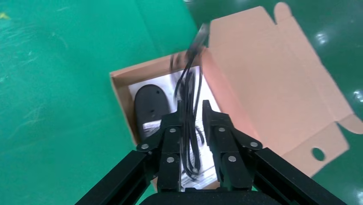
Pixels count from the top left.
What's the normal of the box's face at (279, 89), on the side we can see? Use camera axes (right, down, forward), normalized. (0.24, -0.30, -0.92)
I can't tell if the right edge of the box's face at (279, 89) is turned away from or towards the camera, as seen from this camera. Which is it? Away.
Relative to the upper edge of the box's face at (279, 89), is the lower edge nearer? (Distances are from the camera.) Yes.
